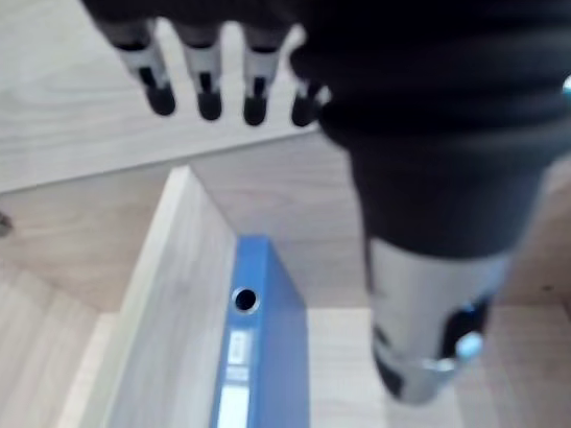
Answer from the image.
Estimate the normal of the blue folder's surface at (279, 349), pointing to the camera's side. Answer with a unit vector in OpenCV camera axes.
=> [0.96, -0.13, -0.23]
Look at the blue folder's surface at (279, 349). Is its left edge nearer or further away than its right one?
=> nearer
